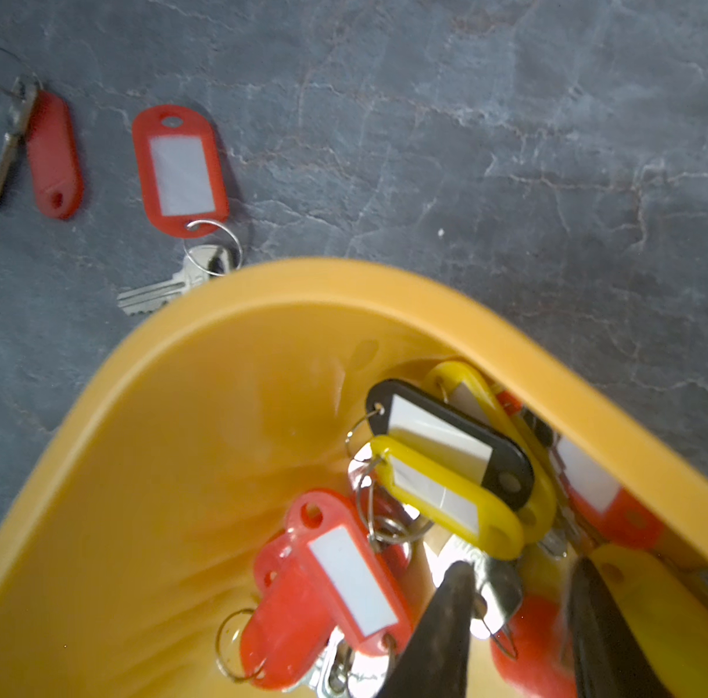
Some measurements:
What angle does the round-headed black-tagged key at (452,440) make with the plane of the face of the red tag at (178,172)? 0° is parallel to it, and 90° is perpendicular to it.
21 degrees
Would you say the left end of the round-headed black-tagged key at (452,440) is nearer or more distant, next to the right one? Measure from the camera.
more distant
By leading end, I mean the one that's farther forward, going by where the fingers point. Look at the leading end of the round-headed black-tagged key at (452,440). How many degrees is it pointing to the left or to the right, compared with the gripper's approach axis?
left by 67 degrees
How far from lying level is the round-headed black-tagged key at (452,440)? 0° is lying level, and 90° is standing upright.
1 degree
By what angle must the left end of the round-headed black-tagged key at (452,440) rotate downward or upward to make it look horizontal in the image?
turn it down by 30 degrees
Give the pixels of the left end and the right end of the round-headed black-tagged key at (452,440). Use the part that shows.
(368,392) and (533,486)
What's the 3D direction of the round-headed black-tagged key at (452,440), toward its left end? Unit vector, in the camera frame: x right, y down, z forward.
x=-0.72, y=-0.40, z=0.56
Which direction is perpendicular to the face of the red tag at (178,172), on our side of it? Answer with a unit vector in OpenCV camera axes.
x=-0.08, y=-0.31, z=-0.95
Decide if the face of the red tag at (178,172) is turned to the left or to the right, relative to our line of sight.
left
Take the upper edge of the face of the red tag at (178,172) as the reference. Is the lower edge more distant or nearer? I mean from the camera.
nearer
